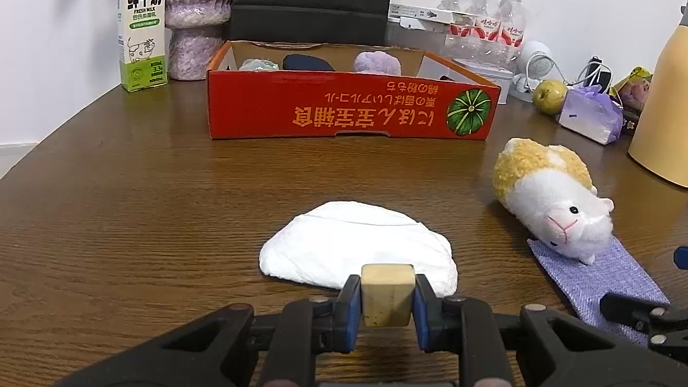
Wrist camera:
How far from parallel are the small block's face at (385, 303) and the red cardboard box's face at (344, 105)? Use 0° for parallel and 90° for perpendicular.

26 degrees

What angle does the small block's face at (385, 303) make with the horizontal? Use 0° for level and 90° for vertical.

75 degrees

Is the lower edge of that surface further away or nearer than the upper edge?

Further away

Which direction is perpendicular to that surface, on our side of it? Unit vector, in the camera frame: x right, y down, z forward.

x=-0.10, y=0.27, z=-0.96

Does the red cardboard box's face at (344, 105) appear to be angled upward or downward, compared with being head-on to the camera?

Downward

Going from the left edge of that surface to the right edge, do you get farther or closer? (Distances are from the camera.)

Farther

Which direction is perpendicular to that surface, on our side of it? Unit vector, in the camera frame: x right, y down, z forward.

x=0.21, y=0.56, z=-0.80

